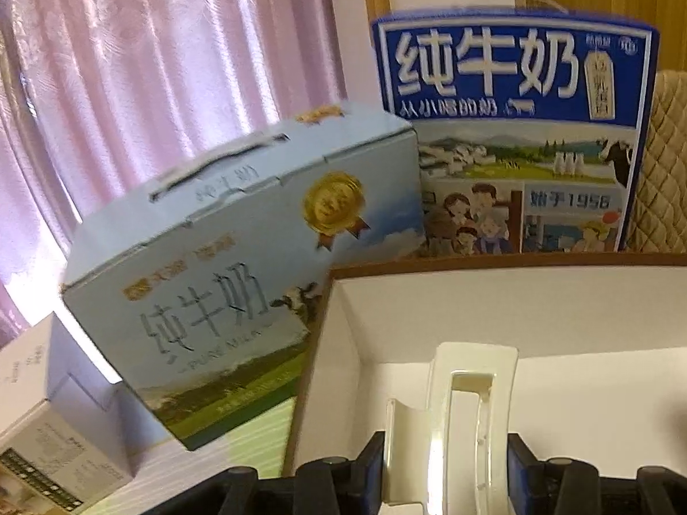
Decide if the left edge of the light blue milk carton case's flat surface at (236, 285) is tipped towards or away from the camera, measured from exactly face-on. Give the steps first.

Normal (right, down, forward): x=0.40, y=0.47, z=-0.78
Result: Towards the camera

